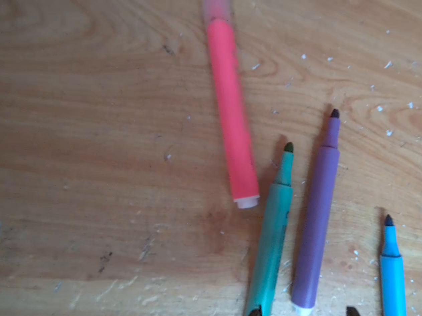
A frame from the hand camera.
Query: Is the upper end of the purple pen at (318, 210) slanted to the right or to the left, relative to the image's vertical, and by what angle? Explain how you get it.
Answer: Ends: upper (336, 109); lower (300, 315)
Result: right by 10 deg
